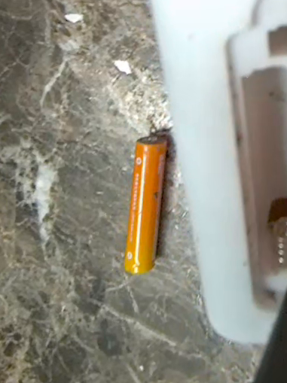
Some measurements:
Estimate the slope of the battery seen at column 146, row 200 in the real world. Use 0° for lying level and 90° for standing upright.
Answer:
1 degree.
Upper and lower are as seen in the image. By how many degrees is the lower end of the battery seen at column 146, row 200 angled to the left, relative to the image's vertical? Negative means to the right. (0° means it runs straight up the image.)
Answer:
5
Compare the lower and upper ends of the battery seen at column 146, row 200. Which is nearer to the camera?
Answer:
Upper.
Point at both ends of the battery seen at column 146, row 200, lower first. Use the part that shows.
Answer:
column 139, row 274 and column 152, row 132
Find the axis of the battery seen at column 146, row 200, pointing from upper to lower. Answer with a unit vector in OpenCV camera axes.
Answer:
x=-0.04, y=0.94, z=0.33
